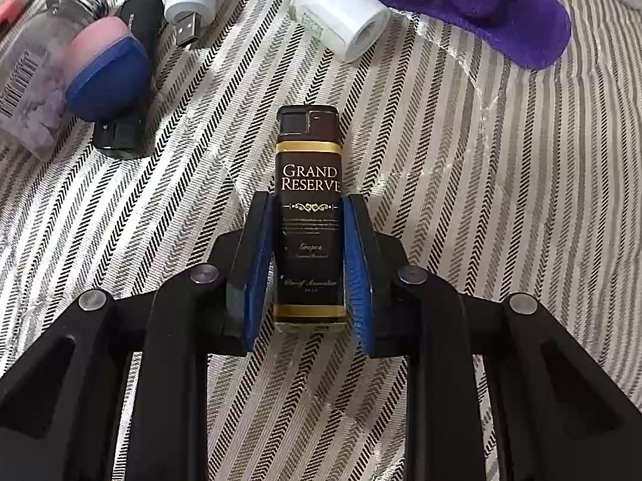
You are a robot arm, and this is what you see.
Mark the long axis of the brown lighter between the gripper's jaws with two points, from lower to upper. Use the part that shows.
[307, 325] and [310, 105]
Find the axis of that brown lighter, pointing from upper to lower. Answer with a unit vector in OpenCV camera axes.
[0.00, 1.00, -0.09]
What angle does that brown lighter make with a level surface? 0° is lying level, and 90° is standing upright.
1 degree
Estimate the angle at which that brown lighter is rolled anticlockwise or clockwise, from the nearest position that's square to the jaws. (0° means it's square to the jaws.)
1 degree clockwise
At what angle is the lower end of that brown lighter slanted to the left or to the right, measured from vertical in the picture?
1 degree to the left
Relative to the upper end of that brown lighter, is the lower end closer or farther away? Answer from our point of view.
closer
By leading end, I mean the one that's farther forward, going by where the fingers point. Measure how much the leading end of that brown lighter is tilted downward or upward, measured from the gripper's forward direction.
50 degrees upward
